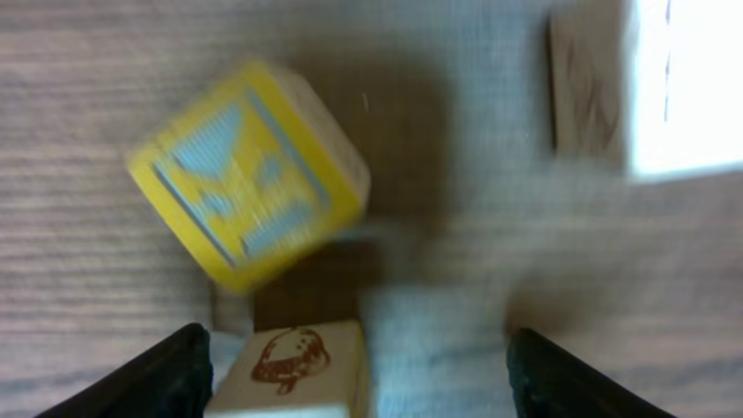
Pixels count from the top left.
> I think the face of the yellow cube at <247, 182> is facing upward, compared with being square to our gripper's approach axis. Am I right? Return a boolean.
True
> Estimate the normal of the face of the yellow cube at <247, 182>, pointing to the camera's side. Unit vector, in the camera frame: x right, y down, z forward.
[-0.04, 0.24, -0.97]
